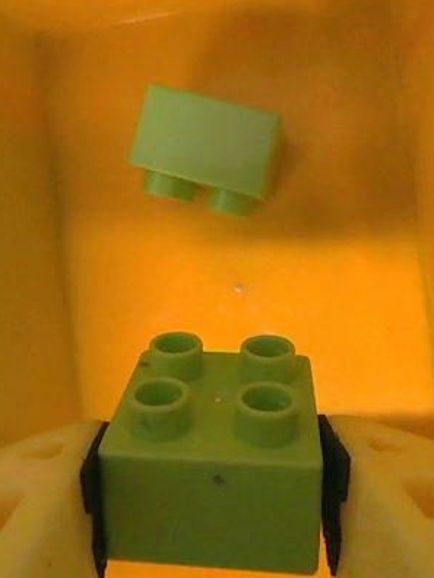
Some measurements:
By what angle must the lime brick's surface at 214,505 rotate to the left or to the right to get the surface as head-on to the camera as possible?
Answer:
turn it 8° right
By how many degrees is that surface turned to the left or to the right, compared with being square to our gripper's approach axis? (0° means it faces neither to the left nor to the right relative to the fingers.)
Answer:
7° left
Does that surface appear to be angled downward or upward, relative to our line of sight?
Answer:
down
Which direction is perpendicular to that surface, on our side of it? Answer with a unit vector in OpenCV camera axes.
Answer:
x=-0.10, y=0.35, z=-0.93
